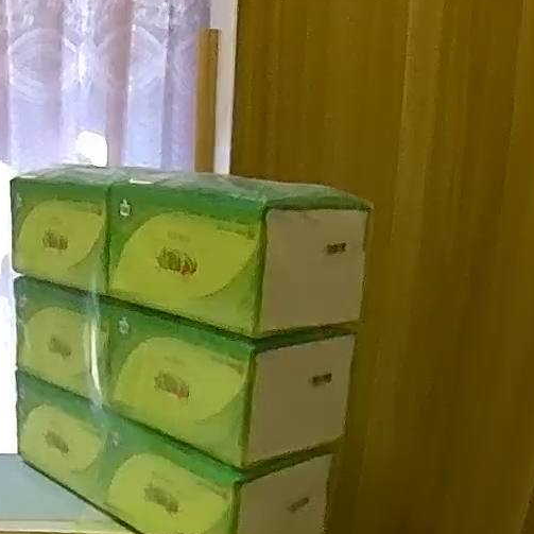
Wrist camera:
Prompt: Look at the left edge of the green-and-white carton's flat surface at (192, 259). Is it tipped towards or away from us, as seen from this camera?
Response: Away.

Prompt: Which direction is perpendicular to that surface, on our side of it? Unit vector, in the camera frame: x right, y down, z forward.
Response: x=-0.67, y=0.05, z=-0.74

